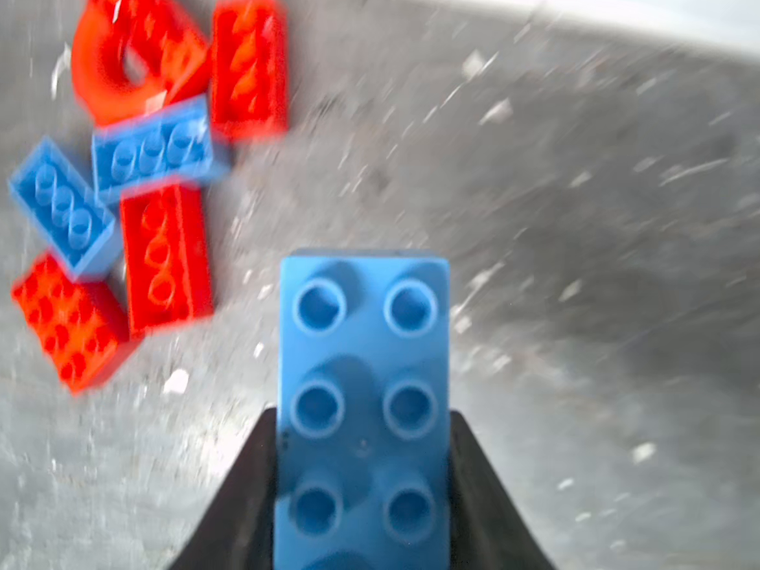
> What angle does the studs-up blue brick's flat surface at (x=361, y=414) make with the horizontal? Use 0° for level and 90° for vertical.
12 deg
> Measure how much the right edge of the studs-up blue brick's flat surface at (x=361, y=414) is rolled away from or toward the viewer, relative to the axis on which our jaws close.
1 deg toward
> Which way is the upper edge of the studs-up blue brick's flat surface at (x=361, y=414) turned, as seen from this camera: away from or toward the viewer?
Toward
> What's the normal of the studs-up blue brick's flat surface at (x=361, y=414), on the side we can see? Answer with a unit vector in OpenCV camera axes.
[0.03, 0.14, -0.99]
